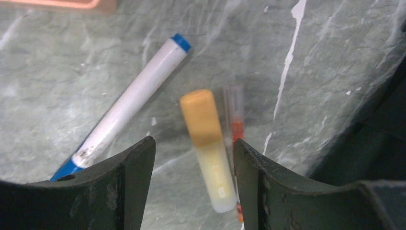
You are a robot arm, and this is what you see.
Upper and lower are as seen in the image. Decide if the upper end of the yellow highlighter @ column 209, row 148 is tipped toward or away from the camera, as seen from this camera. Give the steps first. Ends: upper column 193, row 91; lower column 227, row 211
Axis, lower to upper (right, down, forward): (-0.24, -0.87, -0.43)
Result: Toward the camera
